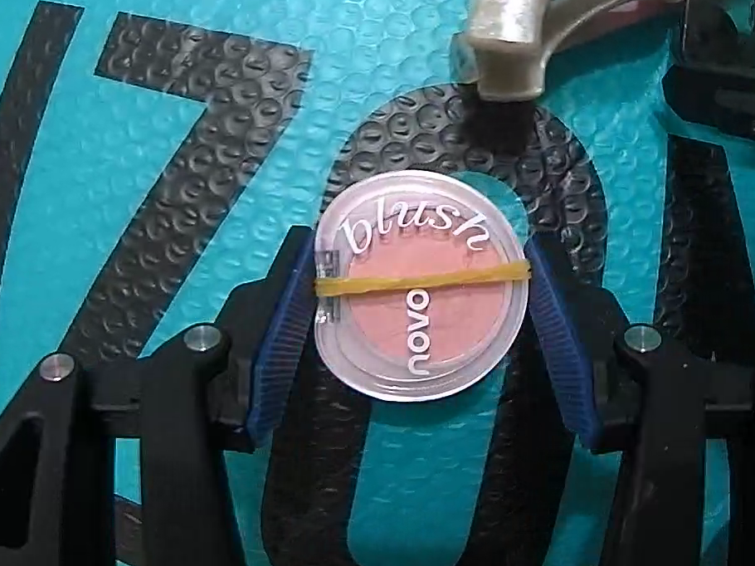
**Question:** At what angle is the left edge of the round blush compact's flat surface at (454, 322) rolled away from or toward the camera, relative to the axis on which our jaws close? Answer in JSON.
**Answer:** {"direction": "none", "degrees": 0}

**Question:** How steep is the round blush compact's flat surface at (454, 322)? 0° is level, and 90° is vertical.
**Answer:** 5°

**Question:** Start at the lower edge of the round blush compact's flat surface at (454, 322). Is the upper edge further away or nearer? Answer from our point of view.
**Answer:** nearer

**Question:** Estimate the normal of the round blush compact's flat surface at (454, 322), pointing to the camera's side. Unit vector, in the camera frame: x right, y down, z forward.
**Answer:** (-0.06, 0.08, -1.00)

